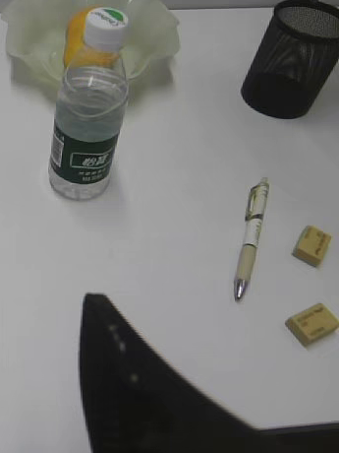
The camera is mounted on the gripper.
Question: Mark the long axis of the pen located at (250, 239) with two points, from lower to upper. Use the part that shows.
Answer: (238, 301) and (262, 177)

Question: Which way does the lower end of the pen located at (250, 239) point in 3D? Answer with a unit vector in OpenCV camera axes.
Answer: (-0.23, 0.72, -0.66)

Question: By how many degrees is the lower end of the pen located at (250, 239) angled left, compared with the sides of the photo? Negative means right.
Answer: 11

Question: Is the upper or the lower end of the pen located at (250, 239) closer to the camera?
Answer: the lower end

